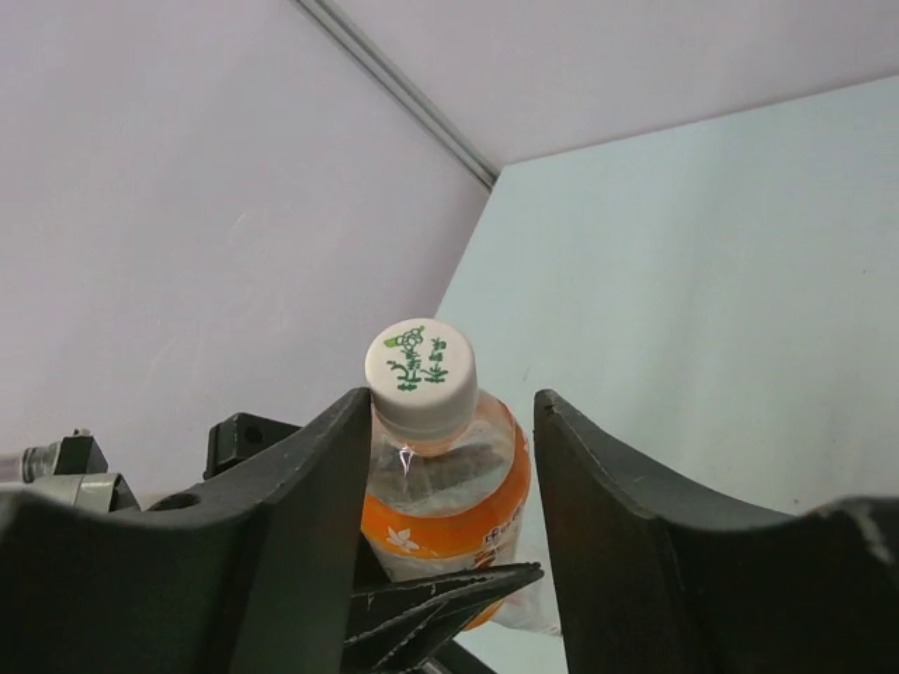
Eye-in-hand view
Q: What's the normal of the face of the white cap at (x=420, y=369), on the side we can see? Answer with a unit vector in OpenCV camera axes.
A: [-0.01, -0.56, -0.83]
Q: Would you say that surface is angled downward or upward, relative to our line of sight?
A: Upward
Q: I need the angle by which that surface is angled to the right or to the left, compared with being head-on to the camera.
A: To the left by 4°
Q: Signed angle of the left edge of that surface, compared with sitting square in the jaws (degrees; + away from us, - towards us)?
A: -1
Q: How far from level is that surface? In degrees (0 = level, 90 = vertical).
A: 42°
